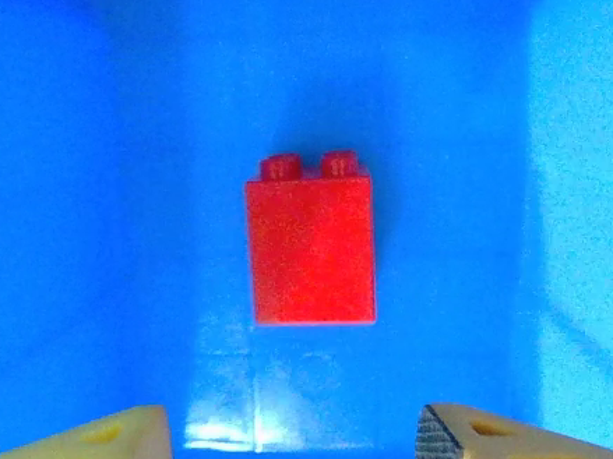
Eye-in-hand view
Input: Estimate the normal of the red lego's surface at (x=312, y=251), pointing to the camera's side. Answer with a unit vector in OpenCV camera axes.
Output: [-0.08, 0.21, -0.97]
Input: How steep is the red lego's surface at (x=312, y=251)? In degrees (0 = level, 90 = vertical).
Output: 1 deg
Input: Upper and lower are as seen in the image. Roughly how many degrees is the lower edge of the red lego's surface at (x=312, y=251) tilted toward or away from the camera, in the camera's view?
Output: Away from the camera by 14 deg
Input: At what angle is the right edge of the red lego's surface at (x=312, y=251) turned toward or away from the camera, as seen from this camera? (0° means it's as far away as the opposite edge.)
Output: Toward the camera by 4 deg
